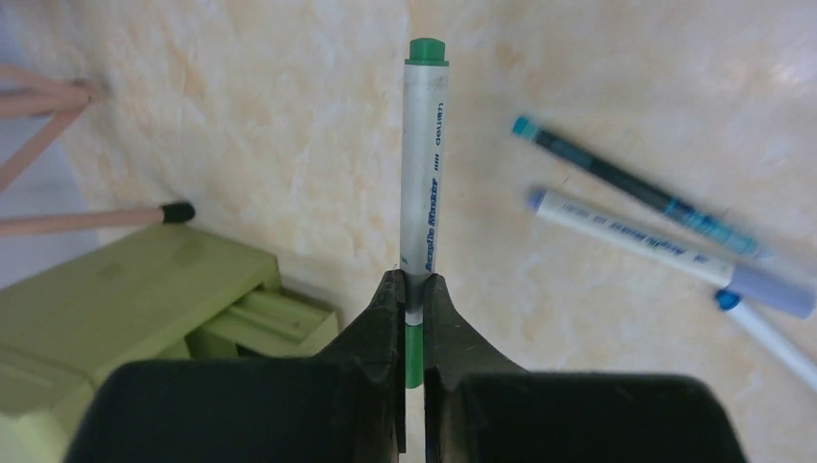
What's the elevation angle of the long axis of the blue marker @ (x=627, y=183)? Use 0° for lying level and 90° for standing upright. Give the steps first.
Ends: right (x=764, y=256); left (x=515, y=123)
Axis, left to right (right, down, forward): [0.82, 0.52, -0.24]
Up: [-0.49, 0.42, -0.77]
Result: 0 deg.
